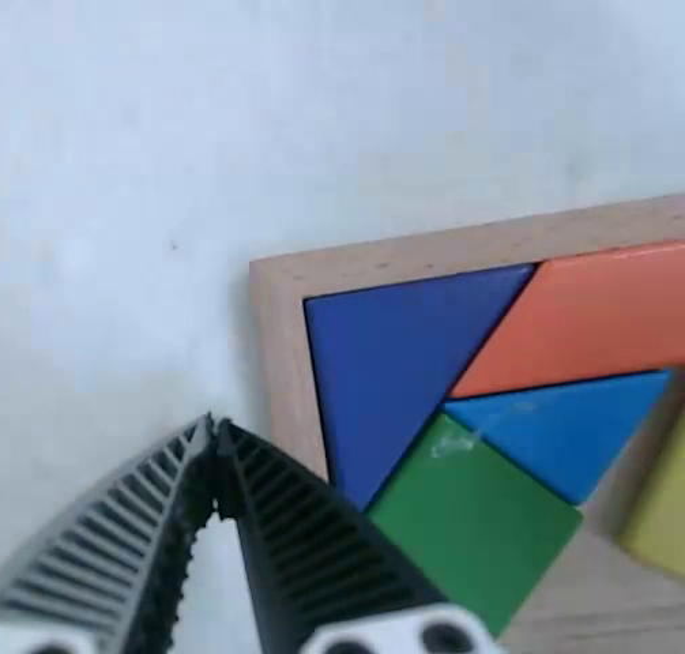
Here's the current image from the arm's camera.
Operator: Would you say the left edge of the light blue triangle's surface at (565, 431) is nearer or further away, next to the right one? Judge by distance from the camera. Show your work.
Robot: Normal (right, down, forward): (0.12, 0.00, -0.99)
Result: Nearer
